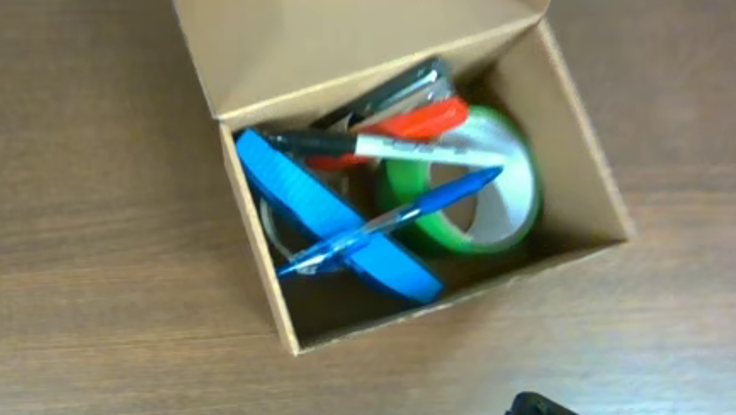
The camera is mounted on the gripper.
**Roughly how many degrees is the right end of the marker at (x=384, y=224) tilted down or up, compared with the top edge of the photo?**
Up by 26 degrees.

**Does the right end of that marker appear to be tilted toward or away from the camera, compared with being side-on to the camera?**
Away.

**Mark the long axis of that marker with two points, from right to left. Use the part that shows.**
(x=501, y=168) and (x=277, y=275)

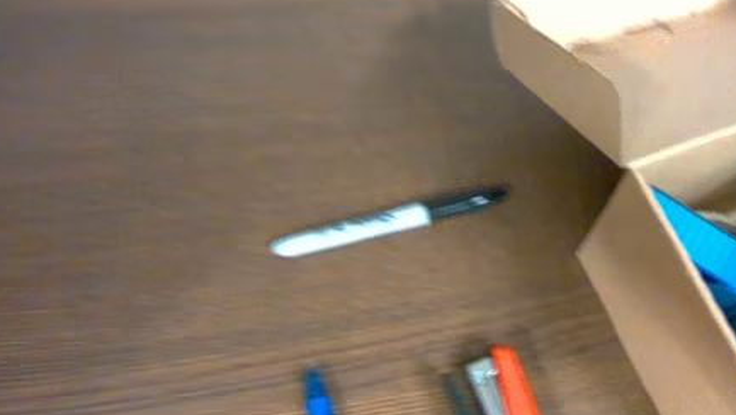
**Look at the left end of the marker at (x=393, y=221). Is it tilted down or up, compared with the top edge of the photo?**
Down.

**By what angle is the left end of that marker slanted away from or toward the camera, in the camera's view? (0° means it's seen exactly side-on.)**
0 degrees.

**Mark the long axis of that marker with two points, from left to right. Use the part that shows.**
(x=271, y=251) and (x=507, y=192)

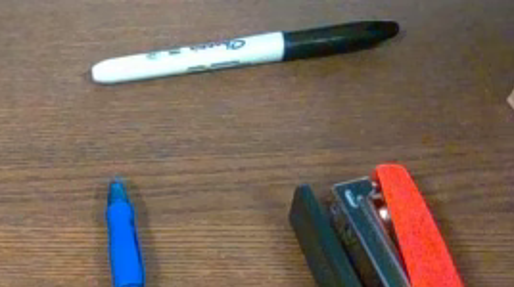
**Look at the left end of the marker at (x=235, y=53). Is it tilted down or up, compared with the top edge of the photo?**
Down.

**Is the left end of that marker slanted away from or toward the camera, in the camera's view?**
Toward.

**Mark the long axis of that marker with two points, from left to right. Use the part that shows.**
(x=92, y=74) and (x=398, y=30)

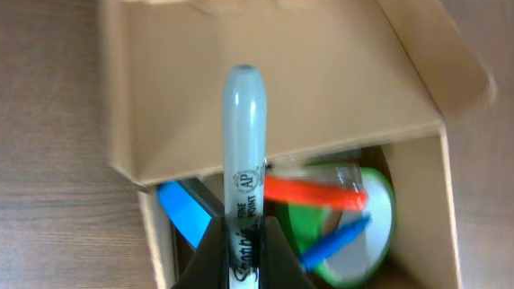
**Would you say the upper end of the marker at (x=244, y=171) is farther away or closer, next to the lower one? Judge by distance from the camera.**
Closer.

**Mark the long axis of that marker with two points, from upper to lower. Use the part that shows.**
(x=244, y=65) and (x=243, y=288)

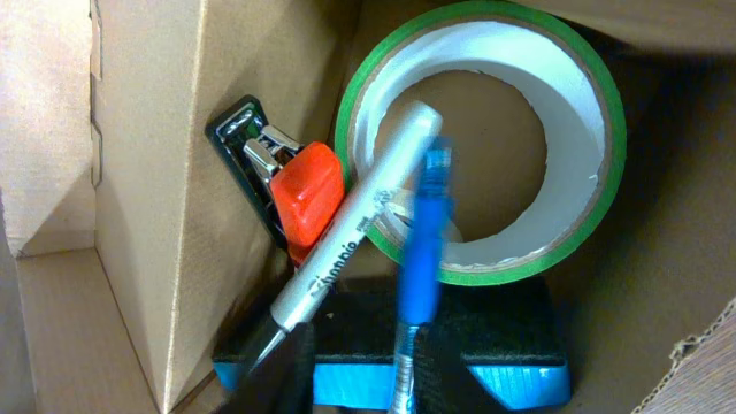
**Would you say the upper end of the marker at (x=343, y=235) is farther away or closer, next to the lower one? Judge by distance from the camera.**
Closer.

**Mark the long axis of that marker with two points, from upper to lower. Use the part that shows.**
(x=433, y=109) and (x=246, y=372)

